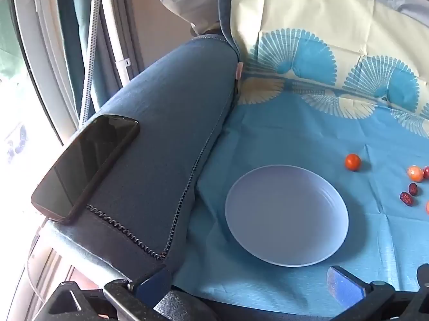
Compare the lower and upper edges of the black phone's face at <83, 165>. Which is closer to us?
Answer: Lower
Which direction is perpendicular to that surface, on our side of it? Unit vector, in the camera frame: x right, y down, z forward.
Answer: [0.10, -0.70, -0.71]
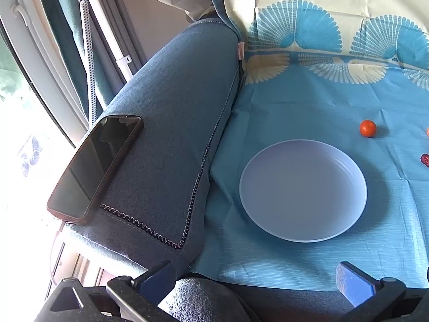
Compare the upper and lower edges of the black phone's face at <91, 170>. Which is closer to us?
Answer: Lower
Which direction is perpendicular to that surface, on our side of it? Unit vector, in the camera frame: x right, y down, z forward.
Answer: [-0.07, -0.65, -0.76]
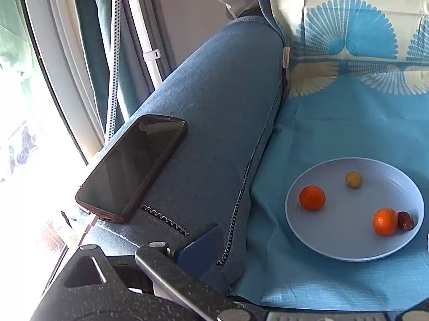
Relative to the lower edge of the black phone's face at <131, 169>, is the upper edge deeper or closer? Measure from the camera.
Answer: Deeper
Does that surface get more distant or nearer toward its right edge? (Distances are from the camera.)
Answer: Nearer
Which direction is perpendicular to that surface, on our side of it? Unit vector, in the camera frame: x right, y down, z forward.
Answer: [-0.08, -0.73, -0.67]
